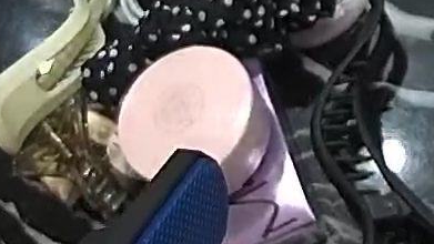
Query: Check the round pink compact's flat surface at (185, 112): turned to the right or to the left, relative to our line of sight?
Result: Left
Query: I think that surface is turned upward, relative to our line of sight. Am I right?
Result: Yes
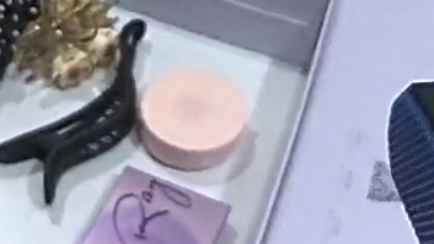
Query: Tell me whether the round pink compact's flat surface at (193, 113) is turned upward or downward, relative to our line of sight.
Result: Up
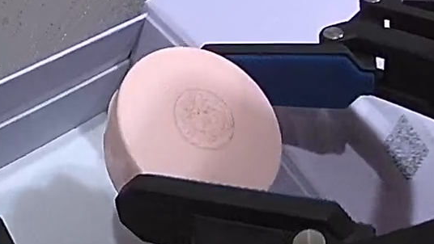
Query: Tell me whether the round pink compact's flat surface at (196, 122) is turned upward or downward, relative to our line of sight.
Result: Up
